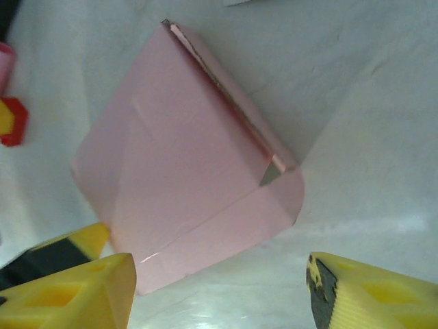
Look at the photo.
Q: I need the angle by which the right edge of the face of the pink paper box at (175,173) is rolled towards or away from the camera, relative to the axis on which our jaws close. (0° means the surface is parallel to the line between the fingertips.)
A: 36 degrees towards the camera
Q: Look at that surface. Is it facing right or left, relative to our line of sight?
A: Left
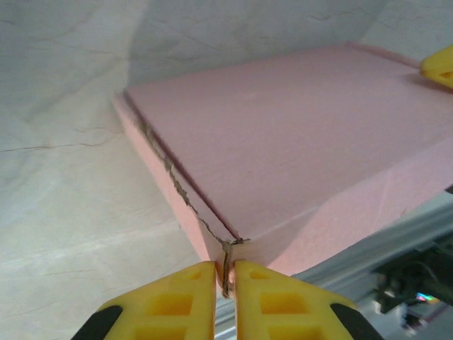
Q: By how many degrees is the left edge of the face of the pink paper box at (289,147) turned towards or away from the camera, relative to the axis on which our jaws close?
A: 1 degree towards the camera
